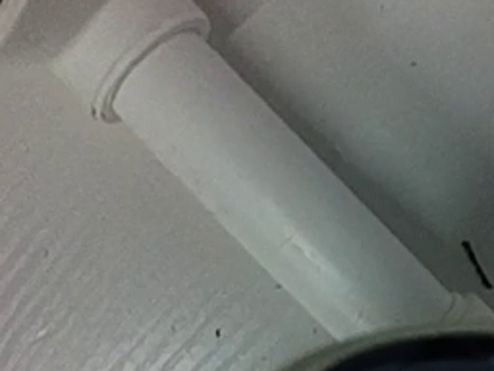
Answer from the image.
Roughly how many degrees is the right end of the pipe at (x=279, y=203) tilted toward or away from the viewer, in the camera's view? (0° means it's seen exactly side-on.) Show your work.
Ends: right (x=423, y=341); left (x=137, y=62)
Axis, left to right (right, down, forward): x=0.72, y=0.69, z=-0.11
Result: 3° toward the viewer
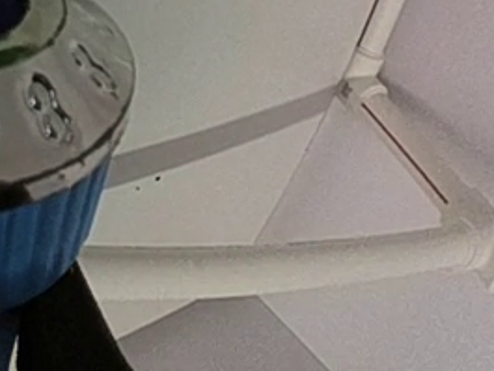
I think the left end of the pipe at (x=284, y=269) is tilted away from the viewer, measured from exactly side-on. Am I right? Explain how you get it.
Ends: left (x=81, y=278); right (x=487, y=236)
Axis, right to left (right, down, forward): x=-0.84, y=-0.01, z=-0.54
Result: no
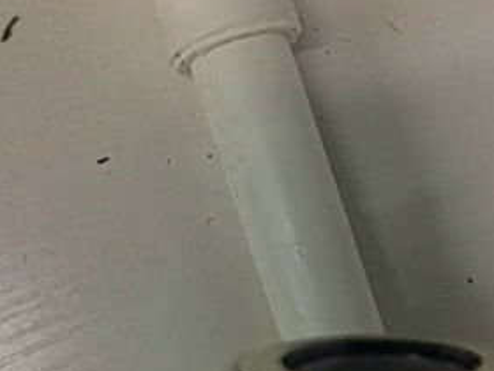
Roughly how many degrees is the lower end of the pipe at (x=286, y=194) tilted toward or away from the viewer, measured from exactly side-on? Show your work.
Ends: lower (x=335, y=347); upper (x=238, y=40)
Axis, upper to lower (right, down, forward): x=0.31, y=0.95, z=-0.04
Result: 1° toward the viewer
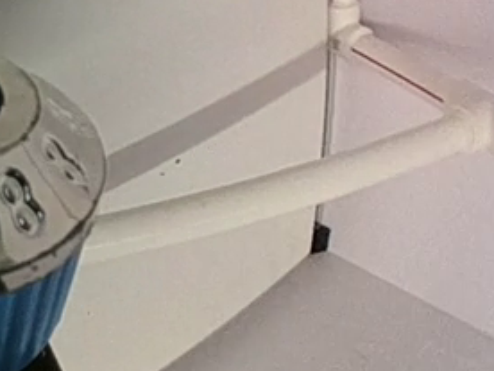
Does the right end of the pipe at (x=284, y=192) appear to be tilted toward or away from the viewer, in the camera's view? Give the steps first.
Ends: right (x=485, y=121); left (x=80, y=242)
Axis, left to right (right, down, forward): x=0.90, y=-0.22, z=0.38
Result: away from the viewer
